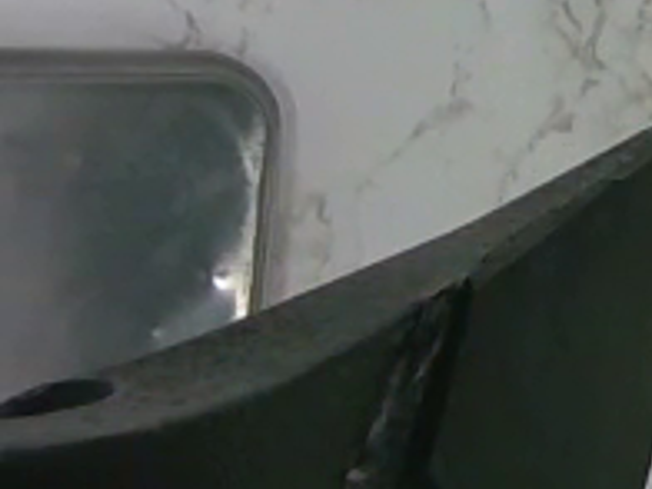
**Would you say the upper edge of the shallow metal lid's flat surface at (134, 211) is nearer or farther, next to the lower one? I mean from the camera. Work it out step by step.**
Normal (right, down, forward): [-0.21, -0.13, -0.97]
Result: farther

